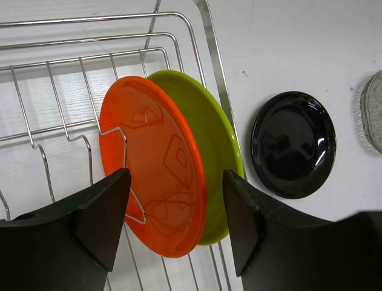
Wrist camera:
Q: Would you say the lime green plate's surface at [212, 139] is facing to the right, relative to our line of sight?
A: No
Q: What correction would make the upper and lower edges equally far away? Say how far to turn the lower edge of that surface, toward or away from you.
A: Turn it toward me by 13°
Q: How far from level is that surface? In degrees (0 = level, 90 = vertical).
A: 68°
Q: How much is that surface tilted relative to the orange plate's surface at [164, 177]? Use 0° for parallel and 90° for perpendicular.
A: 1°
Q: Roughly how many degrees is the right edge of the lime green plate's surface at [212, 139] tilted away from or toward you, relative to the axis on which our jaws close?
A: Toward me by 46°
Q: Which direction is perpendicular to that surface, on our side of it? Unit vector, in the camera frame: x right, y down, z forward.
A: (-0.71, 0.19, -0.68)
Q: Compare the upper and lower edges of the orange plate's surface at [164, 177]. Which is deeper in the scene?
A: The lower edge
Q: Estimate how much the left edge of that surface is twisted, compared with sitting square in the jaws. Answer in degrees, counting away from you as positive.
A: 47
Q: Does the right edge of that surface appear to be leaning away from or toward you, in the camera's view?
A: Toward me
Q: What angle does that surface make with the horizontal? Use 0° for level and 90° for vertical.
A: 68°
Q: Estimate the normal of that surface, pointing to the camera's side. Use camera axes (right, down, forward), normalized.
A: (-0.71, 0.18, -0.68)
